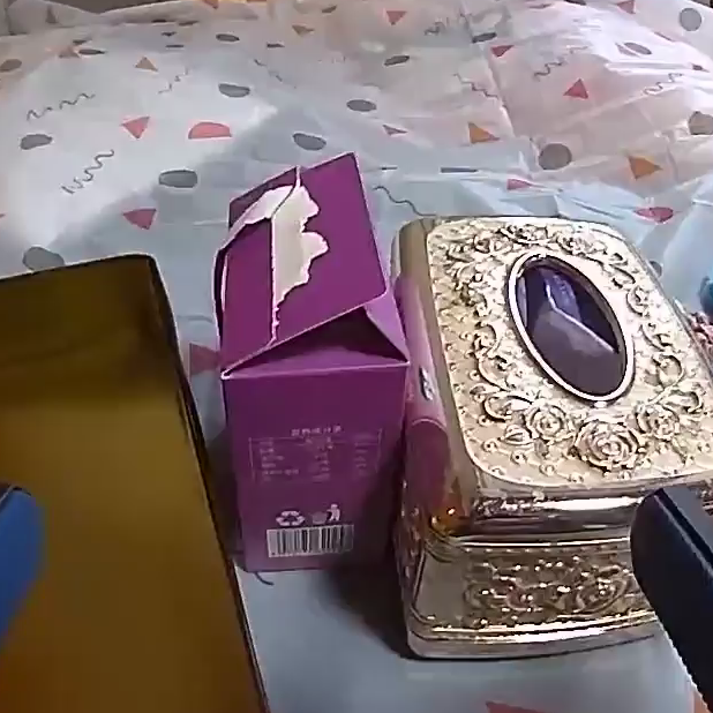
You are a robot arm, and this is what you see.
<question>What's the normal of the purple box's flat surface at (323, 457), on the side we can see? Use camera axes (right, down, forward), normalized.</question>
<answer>[0.16, 0.65, -0.74]</answer>
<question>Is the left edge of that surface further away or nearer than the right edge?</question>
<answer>Nearer.</answer>
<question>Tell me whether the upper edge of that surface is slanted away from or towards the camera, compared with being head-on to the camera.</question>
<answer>Towards.</answer>
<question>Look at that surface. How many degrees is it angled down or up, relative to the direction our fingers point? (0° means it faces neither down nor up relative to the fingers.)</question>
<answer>Down by 20°.</answer>
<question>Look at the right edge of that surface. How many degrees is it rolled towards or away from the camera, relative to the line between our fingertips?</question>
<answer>Away by 7°.</answer>
